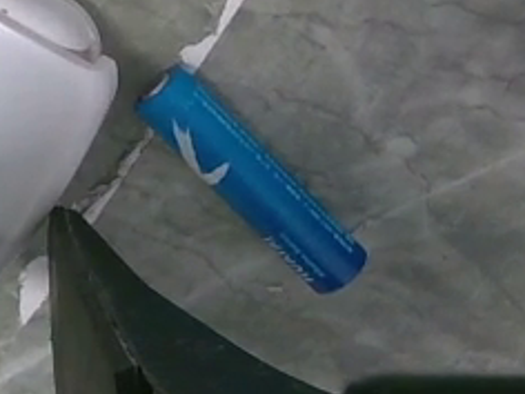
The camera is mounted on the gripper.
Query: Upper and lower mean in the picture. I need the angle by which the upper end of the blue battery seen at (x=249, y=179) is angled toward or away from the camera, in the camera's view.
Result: Toward the camera by 21°
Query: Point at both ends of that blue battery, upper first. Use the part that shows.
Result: (x=156, y=82) and (x=349, y=282)
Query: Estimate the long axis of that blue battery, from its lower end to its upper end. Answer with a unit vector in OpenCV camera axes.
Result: x=-0.63, y=-0.68, z=-0.37
